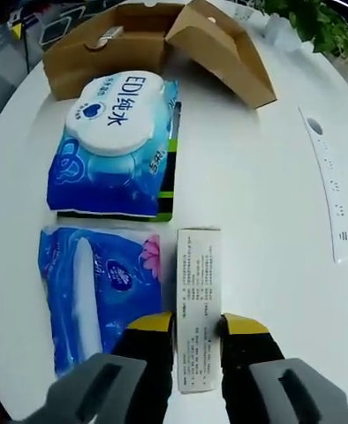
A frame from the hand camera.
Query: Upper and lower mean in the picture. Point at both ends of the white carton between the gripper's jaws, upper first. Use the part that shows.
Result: (201, 229) and (196, 393)
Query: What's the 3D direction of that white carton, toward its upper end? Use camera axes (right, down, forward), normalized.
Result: (0.04, -0.98, 0.17)
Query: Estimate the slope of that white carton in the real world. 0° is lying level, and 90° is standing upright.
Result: 5 deg
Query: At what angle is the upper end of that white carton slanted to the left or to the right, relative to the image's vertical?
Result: To the right by 2 deg
